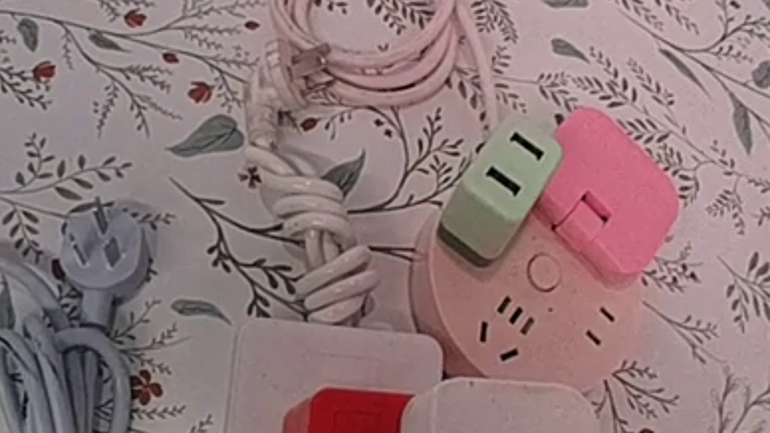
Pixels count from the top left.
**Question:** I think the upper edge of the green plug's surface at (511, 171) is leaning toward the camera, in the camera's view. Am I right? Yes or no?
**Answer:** no

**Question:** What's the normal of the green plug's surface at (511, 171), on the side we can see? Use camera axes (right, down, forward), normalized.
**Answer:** (0.10, -0.43, -0.90)

